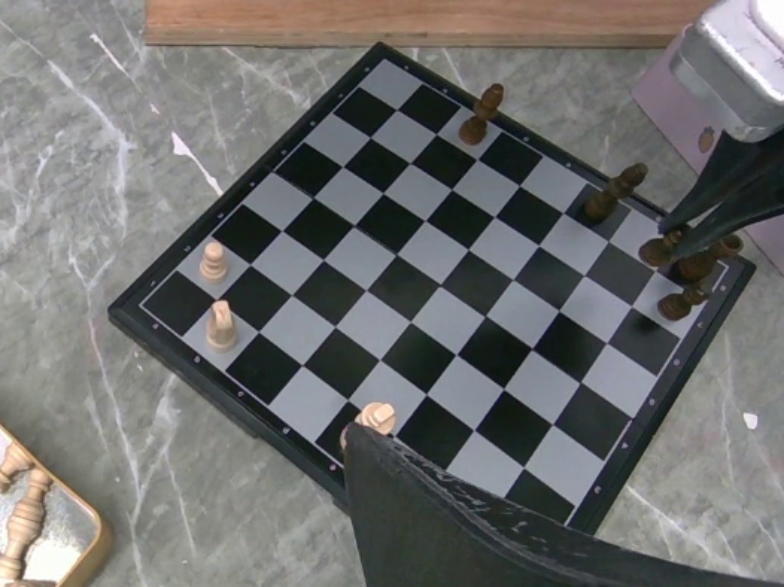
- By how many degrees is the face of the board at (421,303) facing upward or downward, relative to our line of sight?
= 28 degrees upward
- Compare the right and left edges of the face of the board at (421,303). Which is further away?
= the right edge
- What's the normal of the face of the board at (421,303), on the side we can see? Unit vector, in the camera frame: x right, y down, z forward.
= [0.28, -0.45, -0.84]
